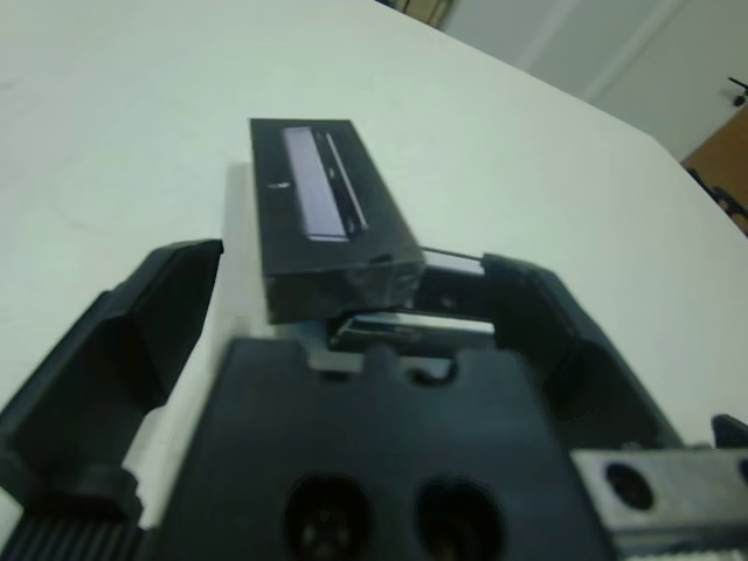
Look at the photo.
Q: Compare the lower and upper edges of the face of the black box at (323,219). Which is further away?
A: the upper edge
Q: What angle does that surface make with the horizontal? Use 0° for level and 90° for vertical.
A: 16 degrees
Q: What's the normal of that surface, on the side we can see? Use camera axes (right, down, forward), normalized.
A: [0.15, -0.67, -0.73]
